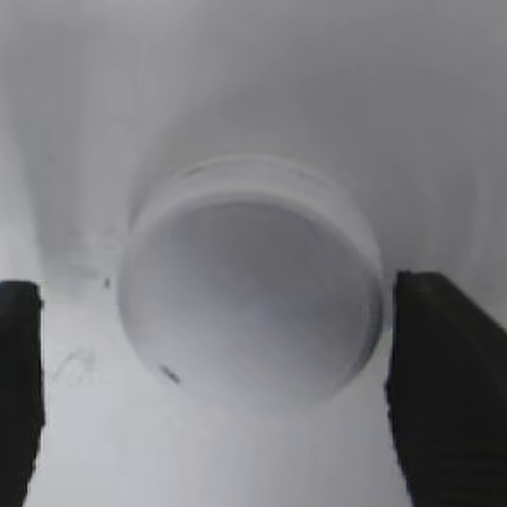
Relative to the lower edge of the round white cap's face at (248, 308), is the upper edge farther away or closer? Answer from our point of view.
closer
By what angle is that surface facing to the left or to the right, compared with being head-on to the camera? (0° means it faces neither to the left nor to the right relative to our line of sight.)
left by 6°
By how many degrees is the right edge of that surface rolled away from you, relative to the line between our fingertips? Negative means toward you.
-8
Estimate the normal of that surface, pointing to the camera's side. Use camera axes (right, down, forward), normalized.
x=-0.08, y=0.45, z=-0.89
